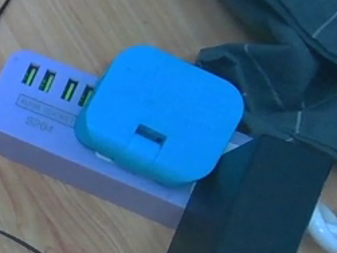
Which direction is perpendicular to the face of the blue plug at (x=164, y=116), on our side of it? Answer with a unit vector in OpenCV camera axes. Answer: [0.40, -0.30, -0.87]
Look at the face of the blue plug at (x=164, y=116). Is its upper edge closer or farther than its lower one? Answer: farther
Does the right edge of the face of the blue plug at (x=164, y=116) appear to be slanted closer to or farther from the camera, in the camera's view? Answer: farther from the camera
